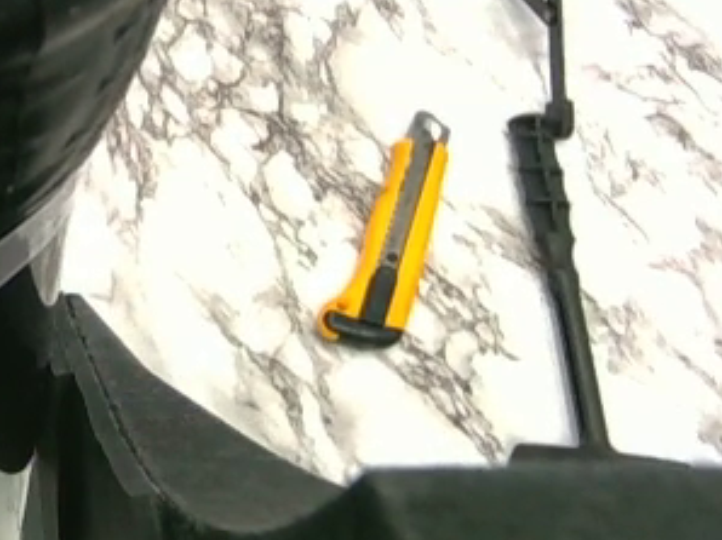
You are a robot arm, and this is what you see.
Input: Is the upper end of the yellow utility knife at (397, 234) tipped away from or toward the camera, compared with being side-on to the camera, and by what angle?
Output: away by 34°
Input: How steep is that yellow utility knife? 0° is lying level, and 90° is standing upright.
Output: 2°
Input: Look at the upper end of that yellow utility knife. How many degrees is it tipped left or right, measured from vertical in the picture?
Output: right by 18°
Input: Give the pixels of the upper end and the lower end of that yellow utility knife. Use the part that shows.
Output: (436, 115) and (358, 350)
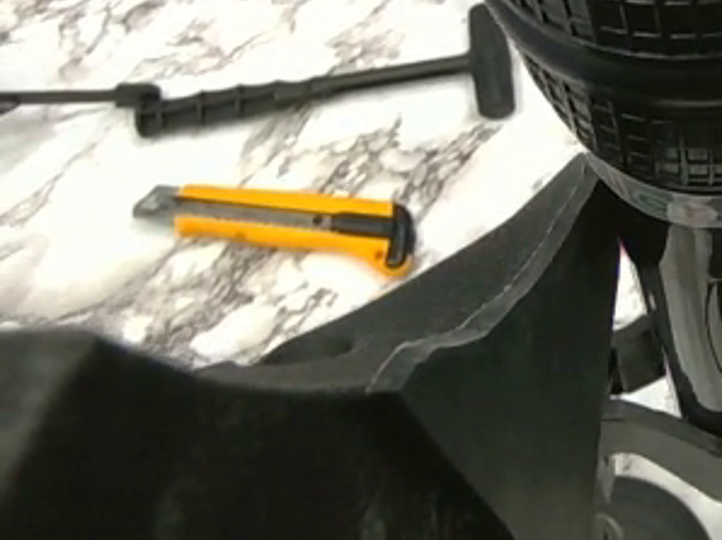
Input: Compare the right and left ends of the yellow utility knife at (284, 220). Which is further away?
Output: left
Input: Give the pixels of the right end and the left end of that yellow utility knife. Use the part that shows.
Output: (417, 237) and (136, 202)
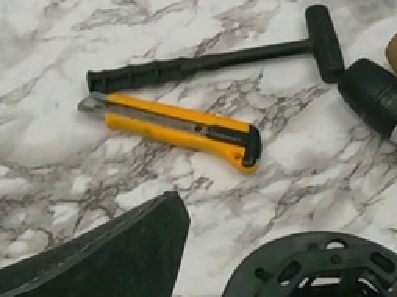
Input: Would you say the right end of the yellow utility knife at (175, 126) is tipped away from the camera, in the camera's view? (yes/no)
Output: no
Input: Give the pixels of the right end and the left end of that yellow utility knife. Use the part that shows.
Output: (262, 148) and (80, 101)
